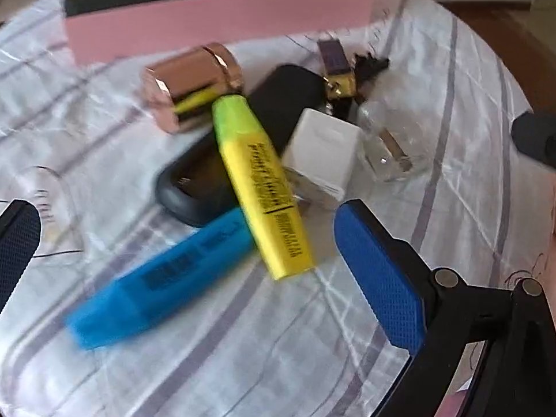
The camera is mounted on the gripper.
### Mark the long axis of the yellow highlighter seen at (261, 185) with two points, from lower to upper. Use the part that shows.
(295, 275) and (225, 95)

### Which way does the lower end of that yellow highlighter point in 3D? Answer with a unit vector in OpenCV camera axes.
x=0.36, y=0.90, z=-0.25

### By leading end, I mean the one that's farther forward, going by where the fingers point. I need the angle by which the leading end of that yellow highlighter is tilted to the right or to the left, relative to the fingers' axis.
left by 17 degrees

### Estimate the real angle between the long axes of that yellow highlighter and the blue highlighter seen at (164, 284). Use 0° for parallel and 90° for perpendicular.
69 degrees

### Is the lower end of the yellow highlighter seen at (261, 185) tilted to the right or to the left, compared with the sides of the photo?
right

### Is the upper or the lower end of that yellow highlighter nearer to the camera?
lower

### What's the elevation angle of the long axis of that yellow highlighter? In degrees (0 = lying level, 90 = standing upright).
12 degrees

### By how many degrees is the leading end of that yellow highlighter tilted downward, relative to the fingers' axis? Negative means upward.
-37

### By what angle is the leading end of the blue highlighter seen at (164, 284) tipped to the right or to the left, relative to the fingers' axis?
right by 57 degrees

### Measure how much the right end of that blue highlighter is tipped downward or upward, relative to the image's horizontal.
up by 32 degrees

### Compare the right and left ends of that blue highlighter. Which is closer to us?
left

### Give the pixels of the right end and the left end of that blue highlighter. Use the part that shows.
(252, 225) and (73, 336)

